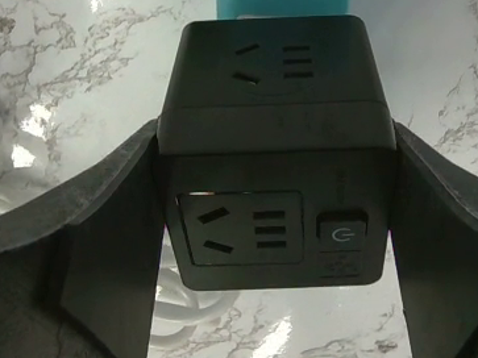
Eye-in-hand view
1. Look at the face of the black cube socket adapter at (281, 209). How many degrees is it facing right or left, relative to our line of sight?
Left by 1°.
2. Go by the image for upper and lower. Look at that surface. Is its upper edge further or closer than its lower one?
Closer.
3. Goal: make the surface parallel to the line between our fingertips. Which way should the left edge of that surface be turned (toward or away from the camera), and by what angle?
0°.
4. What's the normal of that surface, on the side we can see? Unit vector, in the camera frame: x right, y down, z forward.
[-0.07, 0.72, -0.69]
